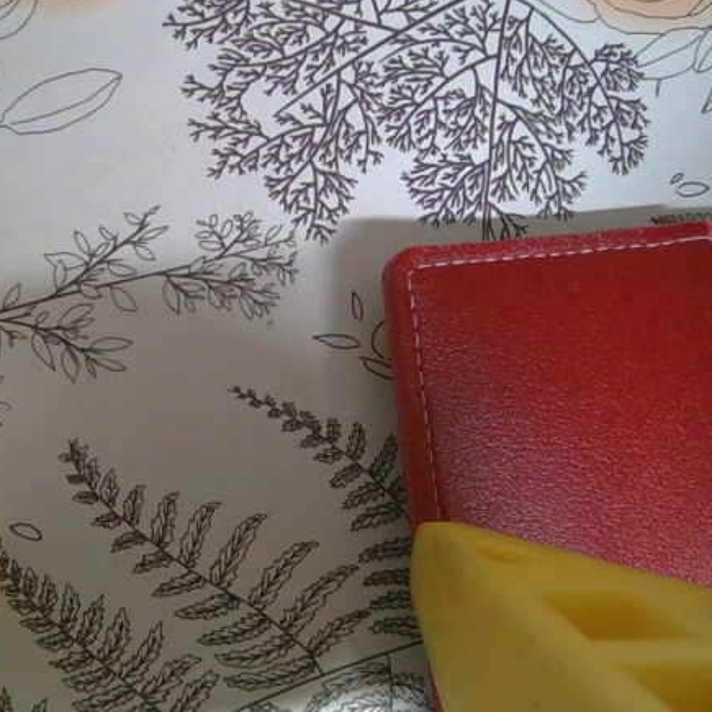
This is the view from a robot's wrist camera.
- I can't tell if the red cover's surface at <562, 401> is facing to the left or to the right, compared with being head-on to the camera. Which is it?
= Right
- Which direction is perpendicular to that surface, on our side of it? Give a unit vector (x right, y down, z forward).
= x=0.35, y=0.04, z=-0.94
